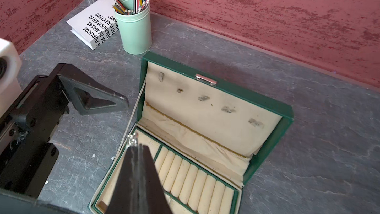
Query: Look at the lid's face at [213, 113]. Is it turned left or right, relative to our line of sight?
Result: Left.
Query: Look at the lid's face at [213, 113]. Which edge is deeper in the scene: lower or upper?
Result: Lower.
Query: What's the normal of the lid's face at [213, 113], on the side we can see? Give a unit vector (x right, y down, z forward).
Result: x=-0.31, y=0.61, z=-0.73
